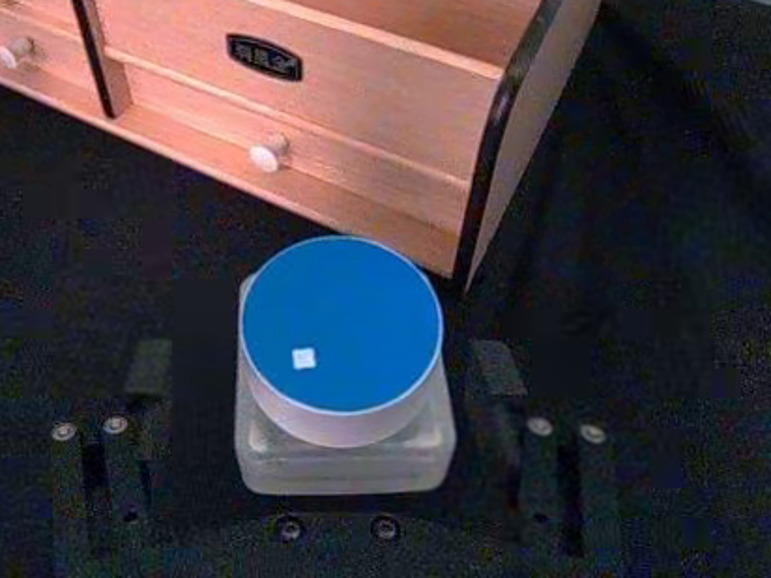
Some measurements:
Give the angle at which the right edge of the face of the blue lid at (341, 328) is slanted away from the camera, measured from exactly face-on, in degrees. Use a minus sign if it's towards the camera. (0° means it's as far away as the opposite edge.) 0
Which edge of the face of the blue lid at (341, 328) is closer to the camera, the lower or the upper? Lower
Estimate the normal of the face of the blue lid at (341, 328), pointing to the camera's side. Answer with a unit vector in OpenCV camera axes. [0.04, -0.54, -0.84]
